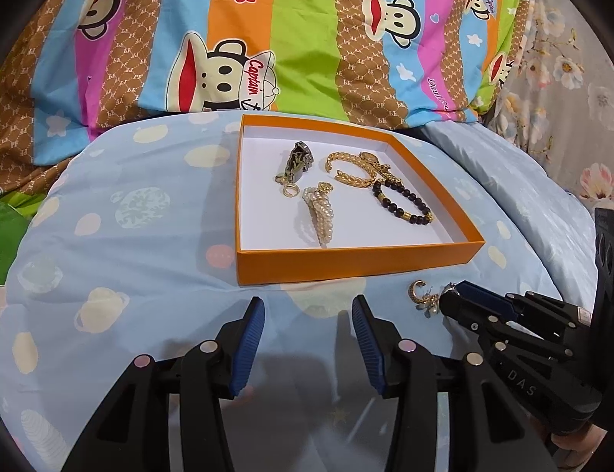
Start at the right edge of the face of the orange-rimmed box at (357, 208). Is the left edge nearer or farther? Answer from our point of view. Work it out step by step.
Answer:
Normal (right, down, forward): [0.20, -0.66, -0.72]
Result: Nearer
